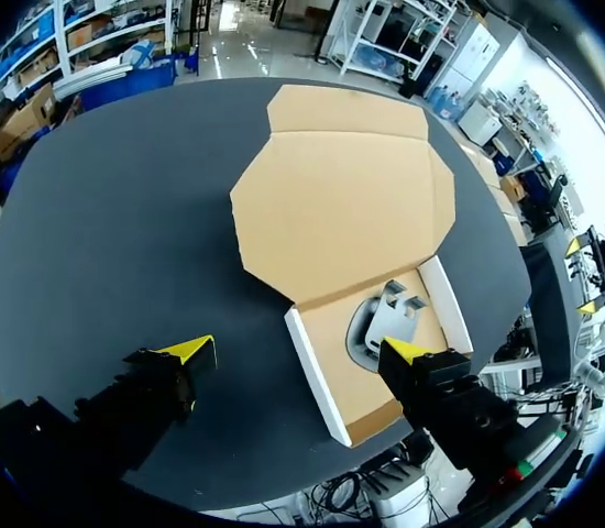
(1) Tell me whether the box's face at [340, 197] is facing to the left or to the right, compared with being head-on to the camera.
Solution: Right
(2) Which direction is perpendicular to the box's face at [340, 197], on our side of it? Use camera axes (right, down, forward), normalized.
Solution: x=0.41, y=0.26, z=-0.88
